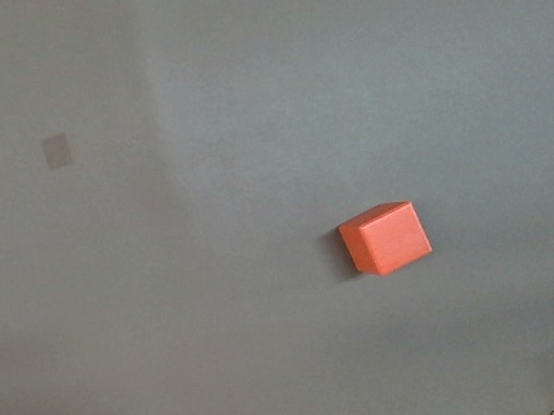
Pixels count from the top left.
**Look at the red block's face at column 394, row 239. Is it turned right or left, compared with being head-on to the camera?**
right

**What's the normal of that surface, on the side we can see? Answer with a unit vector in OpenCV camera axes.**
(0.26, -0.03, -0.97)

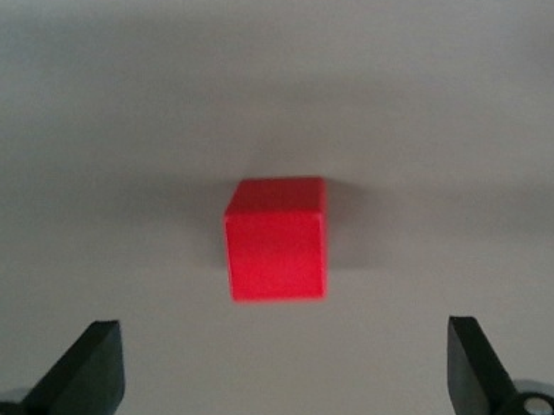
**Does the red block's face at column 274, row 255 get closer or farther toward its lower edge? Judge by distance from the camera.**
farther

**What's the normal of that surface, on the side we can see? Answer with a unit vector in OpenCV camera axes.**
(-0.08, 0.41, -0.91)

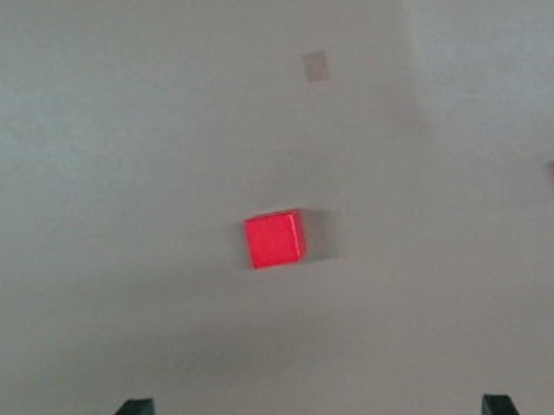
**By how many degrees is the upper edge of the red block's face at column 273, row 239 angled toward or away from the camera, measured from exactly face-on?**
5° toward

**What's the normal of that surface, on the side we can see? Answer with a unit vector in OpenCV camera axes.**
(-0.21, 0.03, -0.98)

